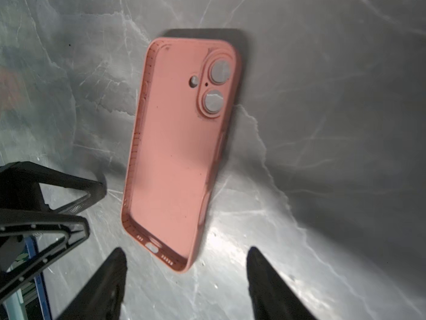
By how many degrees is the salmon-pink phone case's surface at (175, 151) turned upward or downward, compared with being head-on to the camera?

7 degrees downward.

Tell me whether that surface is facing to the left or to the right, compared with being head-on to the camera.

To the left.

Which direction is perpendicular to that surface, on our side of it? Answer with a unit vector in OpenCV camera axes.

(-0.41, 0.14, -0.90)

